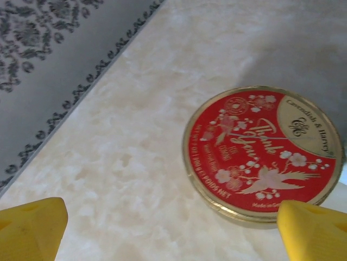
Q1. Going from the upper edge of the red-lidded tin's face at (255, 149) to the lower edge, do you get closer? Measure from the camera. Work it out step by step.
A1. Normal (right, down, forward): x=-0.23, y=-0.53, z=-0.82
Result: Yes

